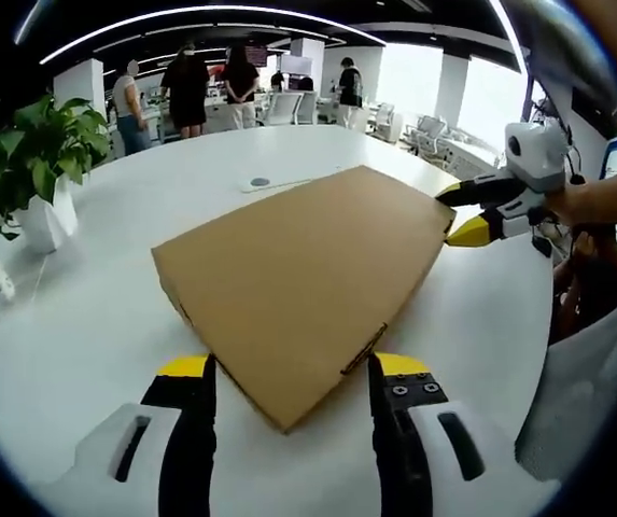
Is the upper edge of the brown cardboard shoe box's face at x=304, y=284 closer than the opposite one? No
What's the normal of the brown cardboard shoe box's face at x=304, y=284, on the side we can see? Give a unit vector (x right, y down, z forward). x=0.12, y=-0.69, z=-0.71
